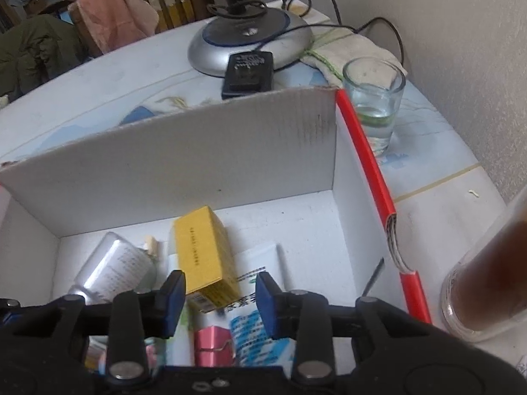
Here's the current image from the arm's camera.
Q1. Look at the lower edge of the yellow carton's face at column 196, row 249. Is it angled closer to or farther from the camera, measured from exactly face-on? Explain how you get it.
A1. Normal (right, down, forward): (-0.33, -0.63, -0.71)
Result: Closer.

